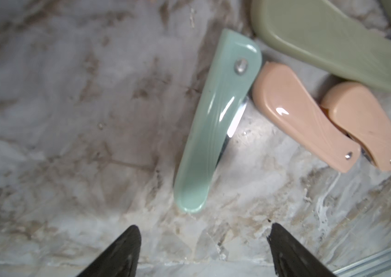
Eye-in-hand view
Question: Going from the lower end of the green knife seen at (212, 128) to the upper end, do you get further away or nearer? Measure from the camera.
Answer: nearer

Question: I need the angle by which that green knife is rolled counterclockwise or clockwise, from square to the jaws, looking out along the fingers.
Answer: clockwise by 20°

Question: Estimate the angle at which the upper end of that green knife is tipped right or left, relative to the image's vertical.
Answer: right by 21°

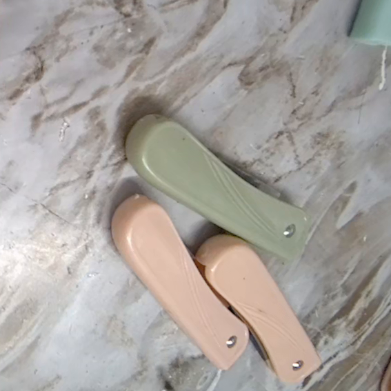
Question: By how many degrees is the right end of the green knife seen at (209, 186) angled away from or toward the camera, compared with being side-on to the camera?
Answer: away by 50°

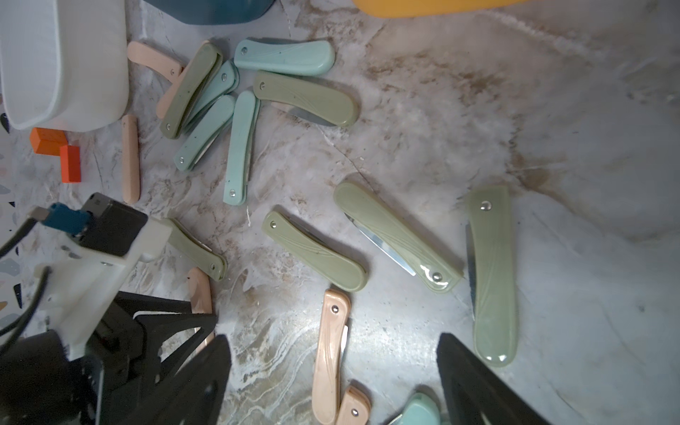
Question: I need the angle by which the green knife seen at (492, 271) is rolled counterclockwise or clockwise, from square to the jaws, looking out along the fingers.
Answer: counterclockwise by 4°

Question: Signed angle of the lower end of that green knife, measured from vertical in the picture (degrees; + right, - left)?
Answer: 3

